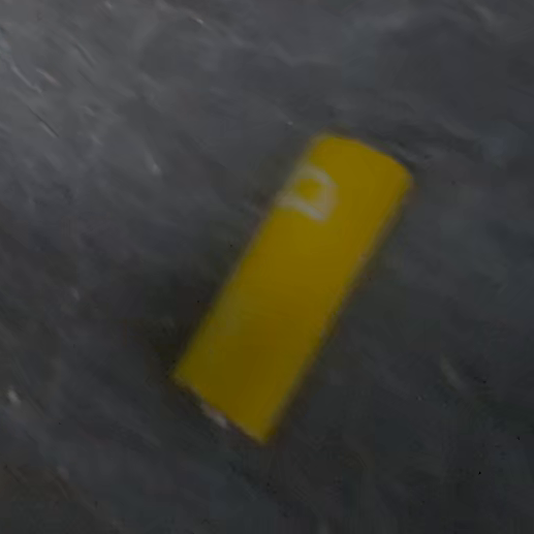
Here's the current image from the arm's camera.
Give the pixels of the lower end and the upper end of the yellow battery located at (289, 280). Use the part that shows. (221, 416) and (356, 142)
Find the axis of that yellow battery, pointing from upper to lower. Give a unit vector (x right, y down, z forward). (-0.45, 0.88, -0.11)
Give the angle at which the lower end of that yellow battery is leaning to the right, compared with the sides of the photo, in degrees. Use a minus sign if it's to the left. -26
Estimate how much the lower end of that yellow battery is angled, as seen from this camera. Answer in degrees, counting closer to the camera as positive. 7
